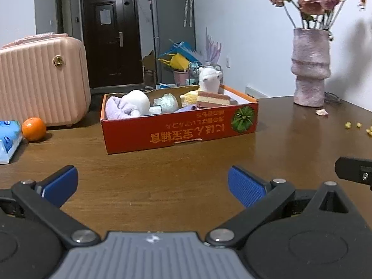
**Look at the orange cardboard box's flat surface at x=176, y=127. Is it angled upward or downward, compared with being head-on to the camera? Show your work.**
Normal (right, down, forward): [0.29, 0.44, -0.85]
Result: downward

